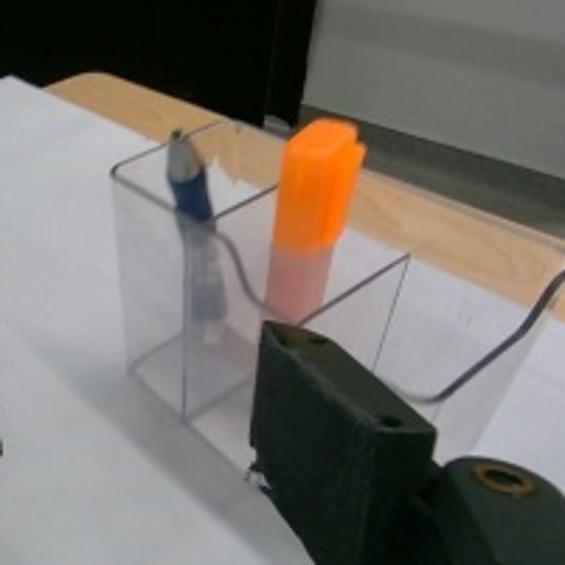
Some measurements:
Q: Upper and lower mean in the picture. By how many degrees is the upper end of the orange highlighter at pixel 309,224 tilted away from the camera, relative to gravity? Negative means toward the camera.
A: 0
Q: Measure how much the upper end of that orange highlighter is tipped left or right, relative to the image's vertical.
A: Right by 13 degrees
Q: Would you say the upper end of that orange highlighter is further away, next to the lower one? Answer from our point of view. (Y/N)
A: N
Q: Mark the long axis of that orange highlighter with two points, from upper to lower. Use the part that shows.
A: 332,120 and 287,321
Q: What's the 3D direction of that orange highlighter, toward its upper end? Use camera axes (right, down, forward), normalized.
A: (0.14, -0.78, -0.61)
